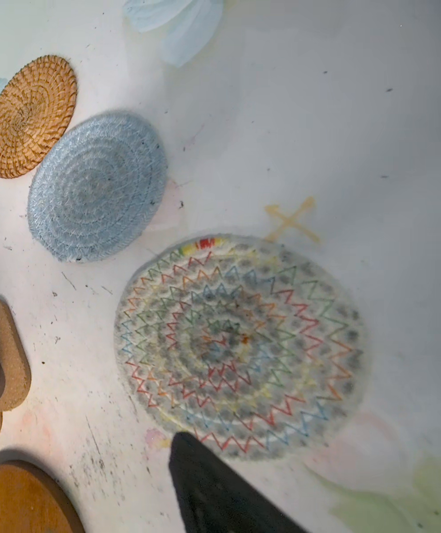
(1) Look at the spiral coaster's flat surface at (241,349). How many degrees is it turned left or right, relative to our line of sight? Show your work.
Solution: Normal (right, down, forward): (-0.16, -0.19, -0.97)
Result: 6° left
